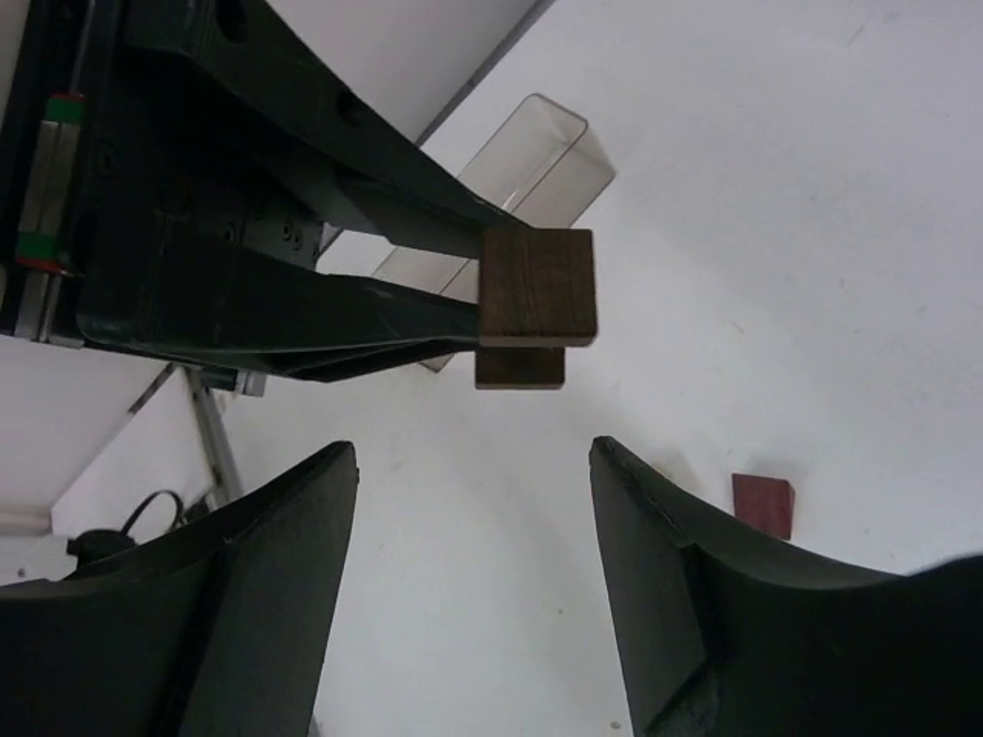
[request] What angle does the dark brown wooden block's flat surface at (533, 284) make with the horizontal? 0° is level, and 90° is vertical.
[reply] 33°
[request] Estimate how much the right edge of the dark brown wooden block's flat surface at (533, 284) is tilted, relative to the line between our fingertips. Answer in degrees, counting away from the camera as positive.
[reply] 0
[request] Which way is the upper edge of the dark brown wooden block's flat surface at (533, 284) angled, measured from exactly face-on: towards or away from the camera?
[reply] Away from the camera
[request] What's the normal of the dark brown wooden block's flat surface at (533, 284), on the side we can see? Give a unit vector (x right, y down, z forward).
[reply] [-0.01, -0.22, -0.97]
